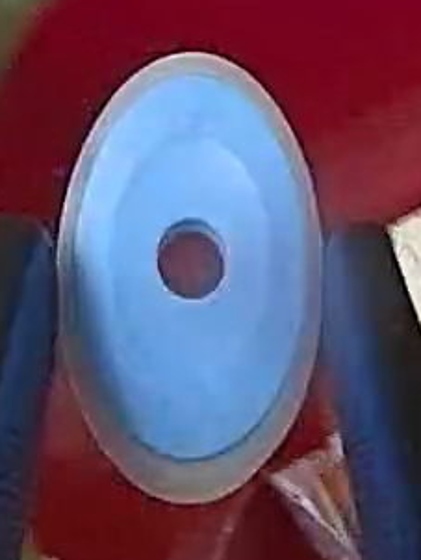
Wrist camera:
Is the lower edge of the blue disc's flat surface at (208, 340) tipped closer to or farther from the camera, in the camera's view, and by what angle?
6 degrees closer
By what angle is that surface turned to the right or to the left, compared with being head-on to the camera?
7 degrees right
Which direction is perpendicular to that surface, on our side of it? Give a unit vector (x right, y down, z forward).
[0.12, -0.15, -0.98]
